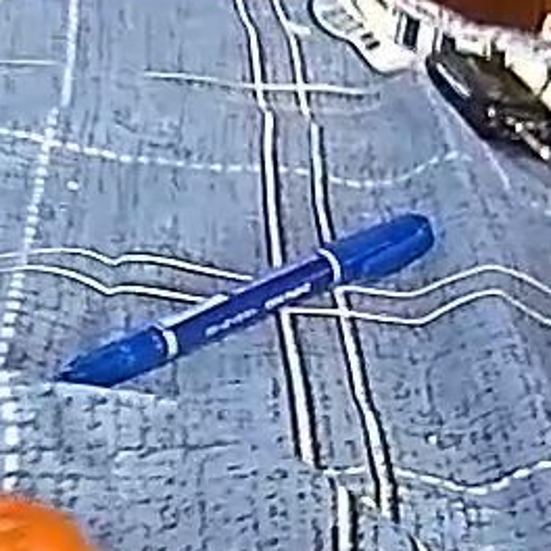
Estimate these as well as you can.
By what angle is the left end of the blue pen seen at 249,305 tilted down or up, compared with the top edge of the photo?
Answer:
24 degrees down.
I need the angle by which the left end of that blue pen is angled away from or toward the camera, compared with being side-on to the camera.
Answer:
45 degrees toward the camera.
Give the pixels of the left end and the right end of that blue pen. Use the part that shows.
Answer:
62,390 and 436,225
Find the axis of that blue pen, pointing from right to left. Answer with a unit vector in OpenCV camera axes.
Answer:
(-0.65, 0.29, -0.71)
